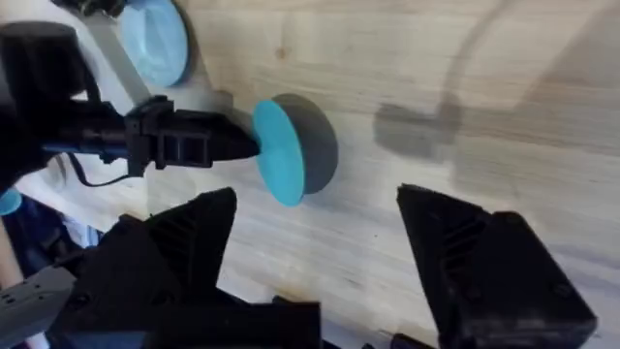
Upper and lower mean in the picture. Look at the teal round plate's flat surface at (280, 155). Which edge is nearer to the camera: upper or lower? upper
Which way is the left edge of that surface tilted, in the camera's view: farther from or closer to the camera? farther
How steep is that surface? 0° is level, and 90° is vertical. 28°
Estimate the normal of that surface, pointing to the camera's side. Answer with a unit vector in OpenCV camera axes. (-0.85, 0.24, -0.46)
